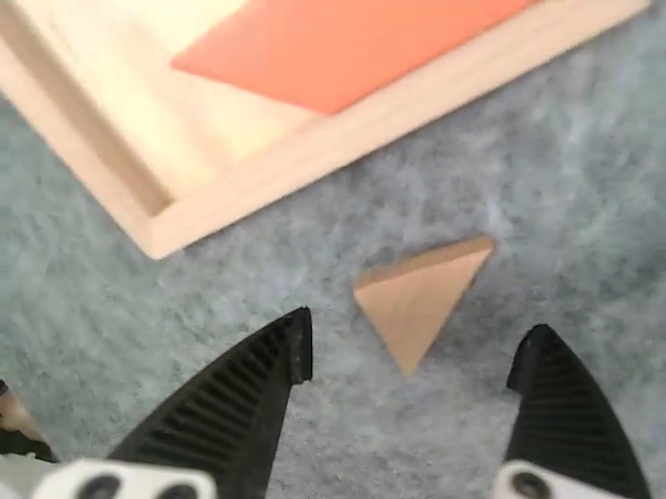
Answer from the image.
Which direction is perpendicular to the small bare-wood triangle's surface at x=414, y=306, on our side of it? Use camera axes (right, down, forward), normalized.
x=-0.16, y=0.51, z=-0.84
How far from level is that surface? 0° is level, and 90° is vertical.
2 degrees
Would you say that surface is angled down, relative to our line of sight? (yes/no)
Yes
